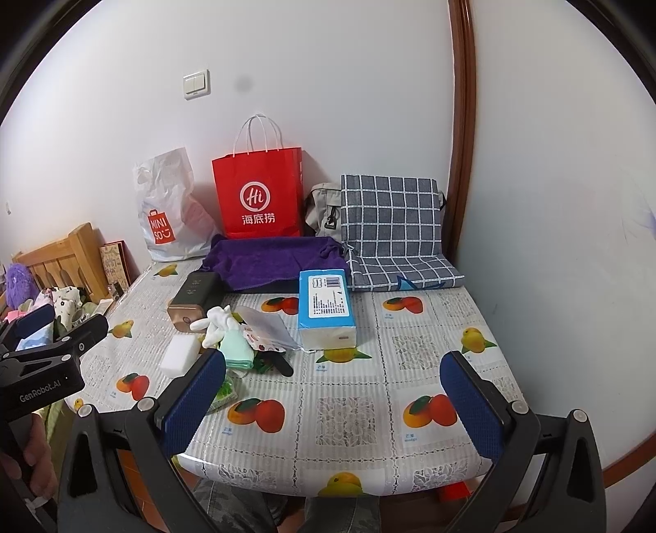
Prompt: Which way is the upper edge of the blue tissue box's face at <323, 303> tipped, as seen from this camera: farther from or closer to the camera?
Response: Farther from the camera

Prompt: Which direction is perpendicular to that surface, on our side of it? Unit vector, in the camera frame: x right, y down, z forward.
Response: x=-0.02, y=-0.84, z=-0.55

